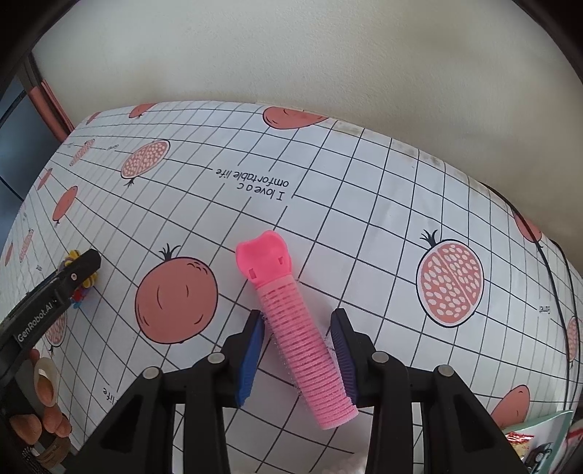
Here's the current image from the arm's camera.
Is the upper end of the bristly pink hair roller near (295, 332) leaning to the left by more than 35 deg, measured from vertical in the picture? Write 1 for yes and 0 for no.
0

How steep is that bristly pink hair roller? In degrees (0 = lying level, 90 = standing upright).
8 deg

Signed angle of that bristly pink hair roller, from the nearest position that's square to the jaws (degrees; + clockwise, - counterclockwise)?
-27

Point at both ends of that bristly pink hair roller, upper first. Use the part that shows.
(254, 236) and (340, 425)

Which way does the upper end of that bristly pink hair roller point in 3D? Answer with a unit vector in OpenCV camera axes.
(-0.40, -0.86, 0.31)

